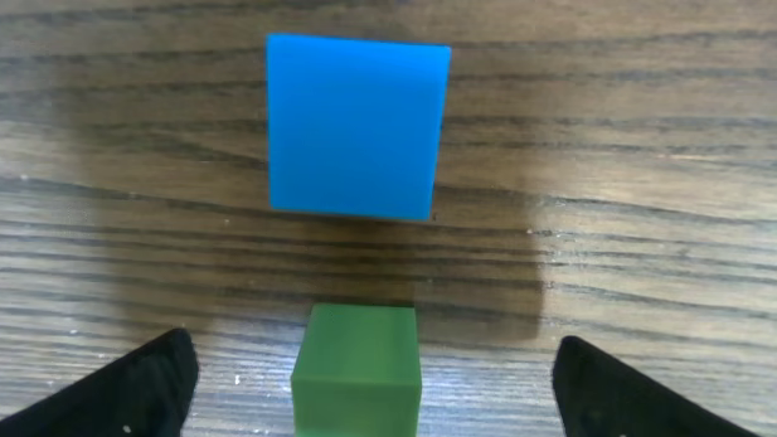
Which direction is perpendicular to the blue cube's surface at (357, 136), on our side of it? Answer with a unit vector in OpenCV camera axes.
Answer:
x=-0.02, y=0.29, z=-0.96
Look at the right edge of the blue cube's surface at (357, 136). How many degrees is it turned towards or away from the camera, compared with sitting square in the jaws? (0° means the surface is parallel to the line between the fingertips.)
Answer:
towards by 2 degrees
